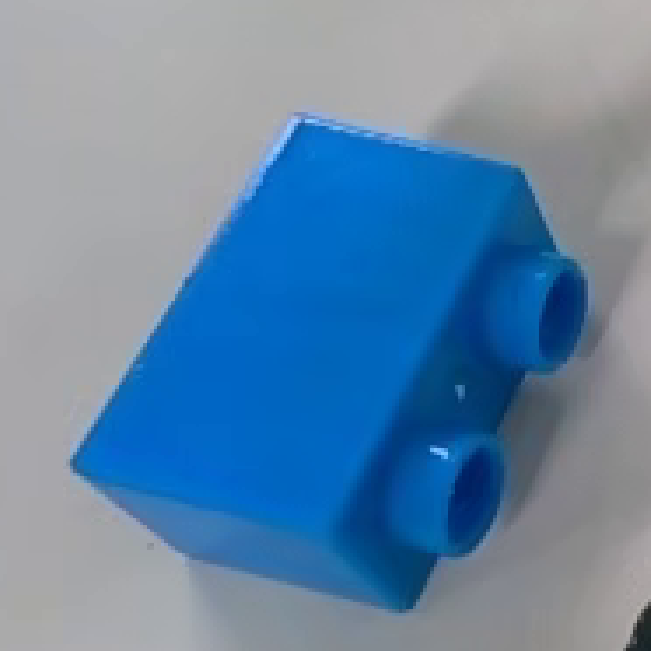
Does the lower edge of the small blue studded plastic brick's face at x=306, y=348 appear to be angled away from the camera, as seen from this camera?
No.
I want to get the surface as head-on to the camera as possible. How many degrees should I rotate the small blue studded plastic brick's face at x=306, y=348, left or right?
Turn it 25° right.
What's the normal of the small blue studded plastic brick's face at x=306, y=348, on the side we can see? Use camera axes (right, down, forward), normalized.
(-0.36, -0.50, -0.79)
